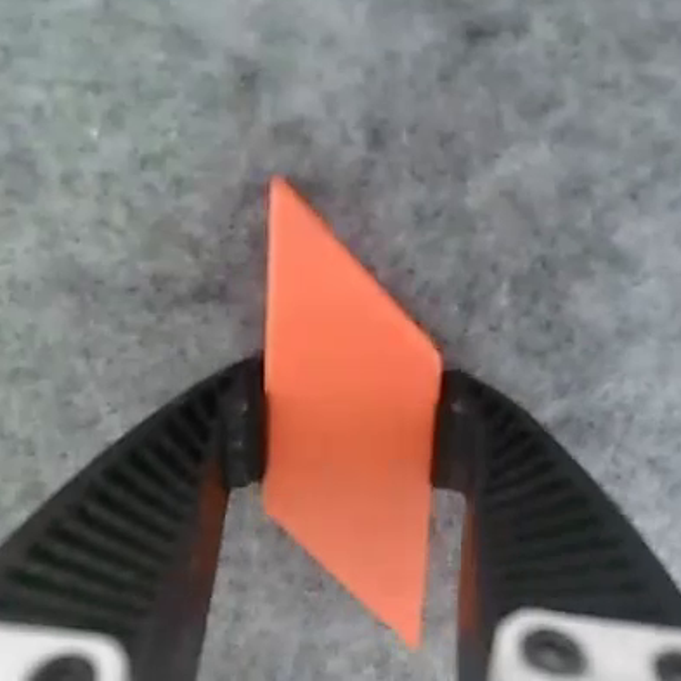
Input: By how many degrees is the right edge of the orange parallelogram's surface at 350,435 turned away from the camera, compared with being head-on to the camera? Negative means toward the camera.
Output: -1
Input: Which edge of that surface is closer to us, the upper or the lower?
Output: the upper edge
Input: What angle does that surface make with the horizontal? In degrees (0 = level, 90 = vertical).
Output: 5 deg
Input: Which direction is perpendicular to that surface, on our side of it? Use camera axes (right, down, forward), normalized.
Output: x=-0.02, y=0.33, z=-0.94
